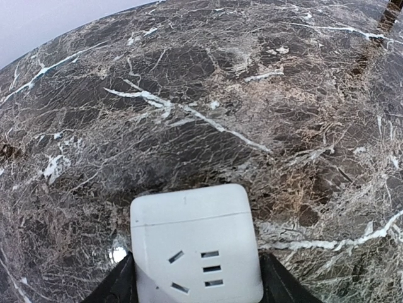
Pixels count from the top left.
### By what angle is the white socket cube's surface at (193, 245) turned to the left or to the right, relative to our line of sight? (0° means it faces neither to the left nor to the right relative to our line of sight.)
left by 5°

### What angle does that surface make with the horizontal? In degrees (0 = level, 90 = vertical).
1°

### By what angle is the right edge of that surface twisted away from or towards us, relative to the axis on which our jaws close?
towards by 3°

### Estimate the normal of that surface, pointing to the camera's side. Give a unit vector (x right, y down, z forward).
[-0.05, -0.42, -0.91]

